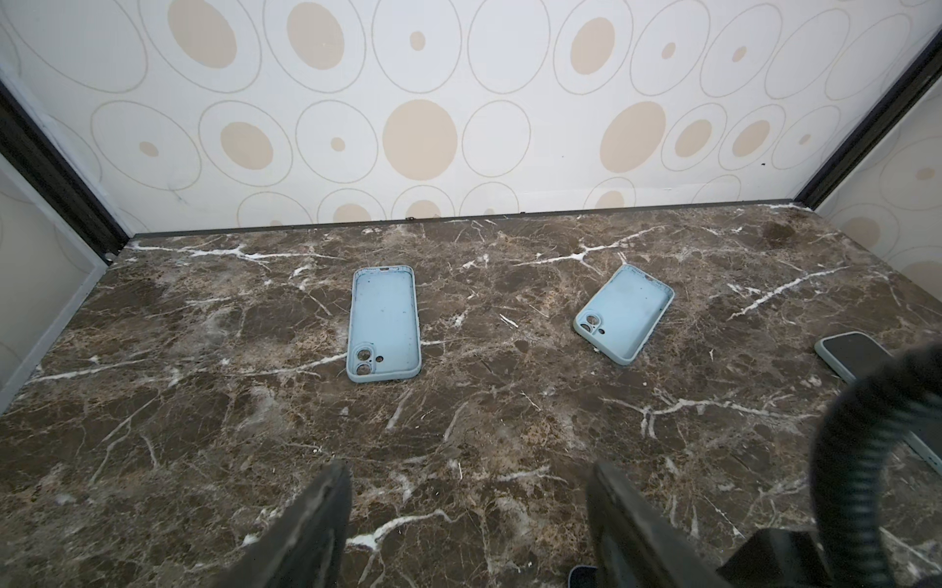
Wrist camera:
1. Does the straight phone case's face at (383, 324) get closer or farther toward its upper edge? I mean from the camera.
farther
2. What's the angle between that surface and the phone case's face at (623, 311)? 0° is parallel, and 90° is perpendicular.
1 degree
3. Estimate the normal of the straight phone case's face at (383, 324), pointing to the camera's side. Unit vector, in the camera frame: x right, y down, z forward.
(0.09, -0.67, -0.74)
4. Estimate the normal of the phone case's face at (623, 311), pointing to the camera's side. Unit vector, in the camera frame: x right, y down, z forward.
(0.07, -0.67, -0.74)
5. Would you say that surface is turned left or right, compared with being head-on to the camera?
right
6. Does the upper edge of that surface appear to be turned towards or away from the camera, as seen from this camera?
away
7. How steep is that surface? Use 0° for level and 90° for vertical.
0 degrees
